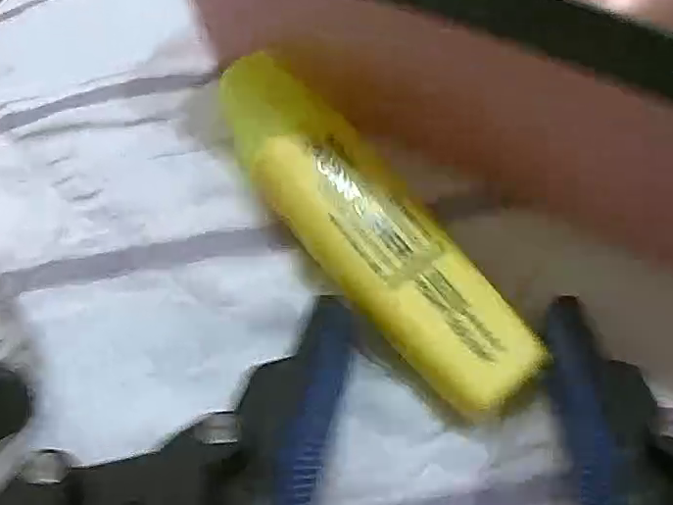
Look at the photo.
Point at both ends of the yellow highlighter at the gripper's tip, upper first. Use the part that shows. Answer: x=230, y=66 and x=512, y=395
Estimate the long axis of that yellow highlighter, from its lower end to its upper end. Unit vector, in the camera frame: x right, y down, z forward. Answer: (-0.58, -0.72, 0.38)
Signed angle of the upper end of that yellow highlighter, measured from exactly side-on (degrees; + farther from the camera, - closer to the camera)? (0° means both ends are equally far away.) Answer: 25
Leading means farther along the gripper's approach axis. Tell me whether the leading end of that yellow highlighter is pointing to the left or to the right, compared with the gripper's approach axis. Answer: To the left
